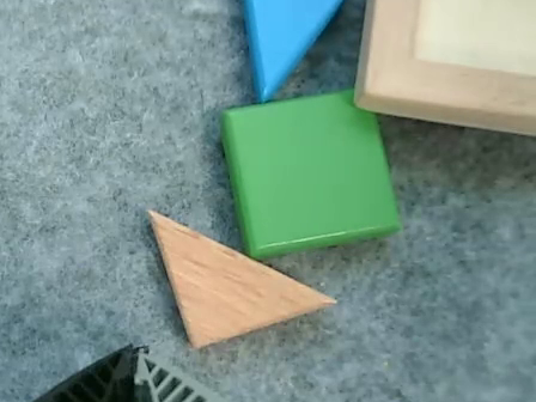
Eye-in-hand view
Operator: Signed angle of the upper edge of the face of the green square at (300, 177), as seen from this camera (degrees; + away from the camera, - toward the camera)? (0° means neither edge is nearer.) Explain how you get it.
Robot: Normal (right, down, forward): (0.17, -0.23, -0.96)
Result: 16
